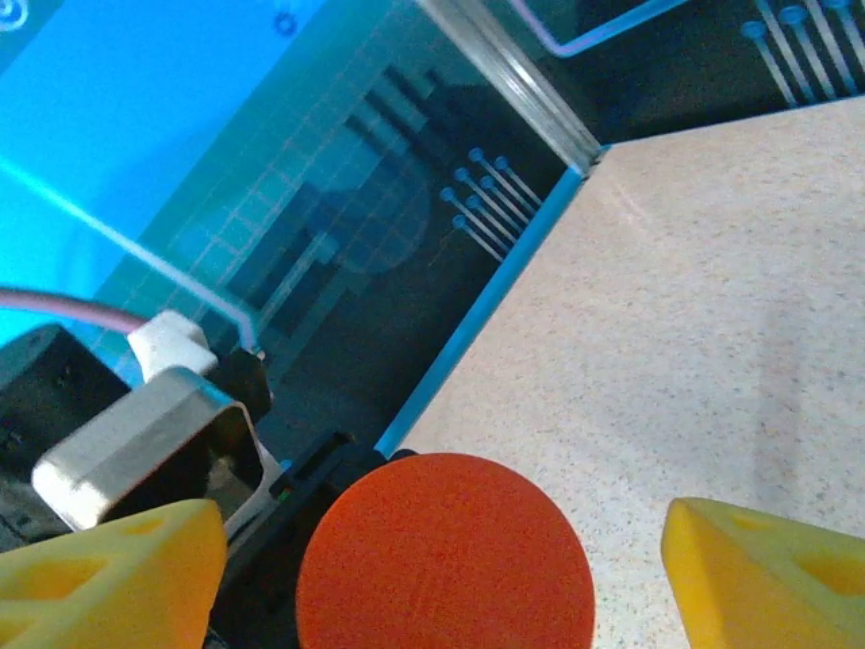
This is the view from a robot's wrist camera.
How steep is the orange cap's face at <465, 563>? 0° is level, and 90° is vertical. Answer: 50°.
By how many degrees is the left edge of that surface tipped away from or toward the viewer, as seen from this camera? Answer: 4° toward.
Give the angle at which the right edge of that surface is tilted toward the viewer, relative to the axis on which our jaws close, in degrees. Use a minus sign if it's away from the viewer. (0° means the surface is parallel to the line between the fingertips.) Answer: -2
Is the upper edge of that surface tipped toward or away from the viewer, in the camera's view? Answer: Away.
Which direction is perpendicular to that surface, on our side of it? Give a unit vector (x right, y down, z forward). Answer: x=0.01, y=-0.58, z=-0.82
